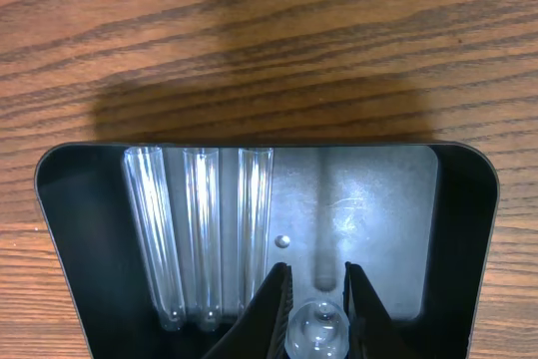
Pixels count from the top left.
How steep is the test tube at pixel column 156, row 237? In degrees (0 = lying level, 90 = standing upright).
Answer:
1 degree
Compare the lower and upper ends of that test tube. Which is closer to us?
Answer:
upper
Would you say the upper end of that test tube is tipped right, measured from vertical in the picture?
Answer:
nope
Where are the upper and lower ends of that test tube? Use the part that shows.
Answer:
column 141, row 146 and column 172, row 331
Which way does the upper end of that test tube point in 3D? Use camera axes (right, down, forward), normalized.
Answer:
x=-0.03, y=-0.94, z=-0.33
